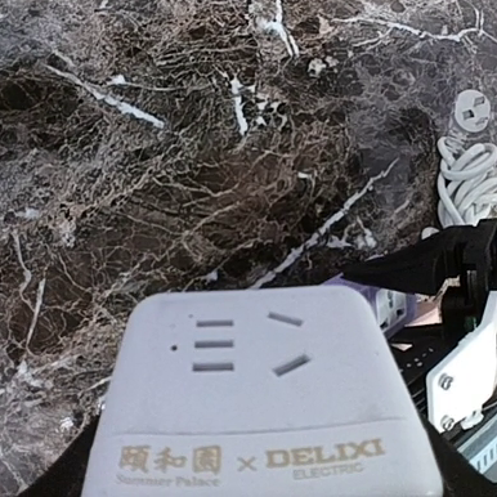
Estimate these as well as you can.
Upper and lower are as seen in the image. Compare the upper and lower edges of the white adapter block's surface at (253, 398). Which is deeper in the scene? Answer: upper
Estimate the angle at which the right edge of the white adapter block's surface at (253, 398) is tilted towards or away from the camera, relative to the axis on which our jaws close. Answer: away by 1 deg
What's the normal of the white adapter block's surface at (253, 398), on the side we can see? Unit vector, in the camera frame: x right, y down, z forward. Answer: (-0.02, -0.83, -0.55)
